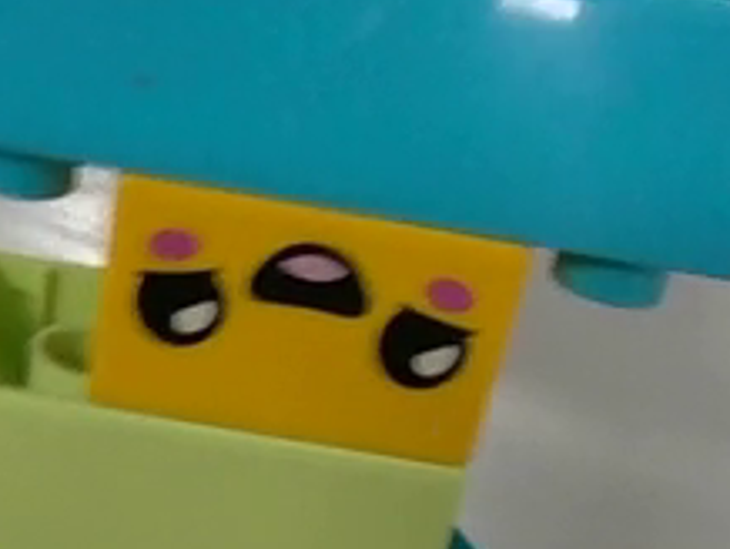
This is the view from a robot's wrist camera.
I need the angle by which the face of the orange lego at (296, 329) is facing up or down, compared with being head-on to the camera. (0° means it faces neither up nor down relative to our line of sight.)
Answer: down by 28 degrees
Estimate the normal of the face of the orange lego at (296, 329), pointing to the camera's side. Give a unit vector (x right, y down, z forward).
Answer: [-0.03, 0.44, -0.90]
